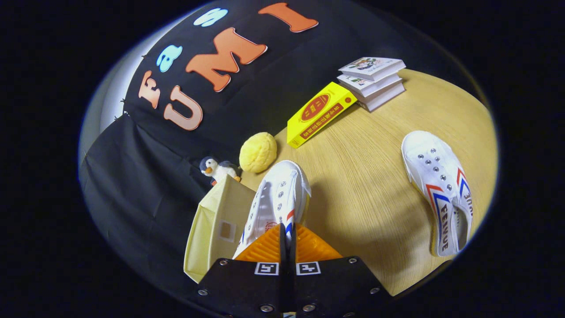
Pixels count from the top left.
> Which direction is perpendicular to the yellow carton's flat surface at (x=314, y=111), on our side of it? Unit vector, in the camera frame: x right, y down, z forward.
x=-0.79, y=-0.45, z=-0.41
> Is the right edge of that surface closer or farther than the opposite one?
Closer.
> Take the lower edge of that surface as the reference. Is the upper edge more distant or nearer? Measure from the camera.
More distant.
